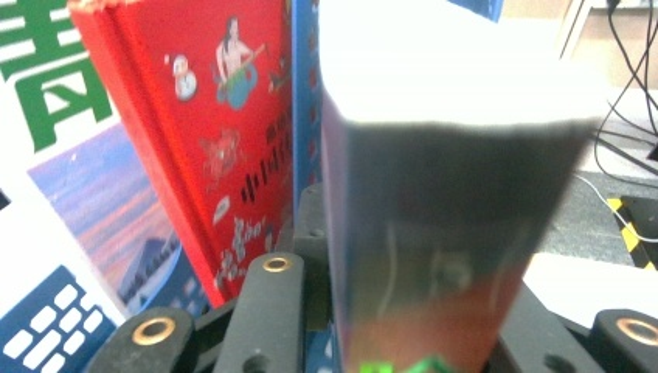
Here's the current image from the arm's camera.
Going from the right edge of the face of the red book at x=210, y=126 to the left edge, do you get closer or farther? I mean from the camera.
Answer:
closer
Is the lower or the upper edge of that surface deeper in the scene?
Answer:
lower
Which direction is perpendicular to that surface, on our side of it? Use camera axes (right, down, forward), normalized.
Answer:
[0.92, 0.25, -0.31]
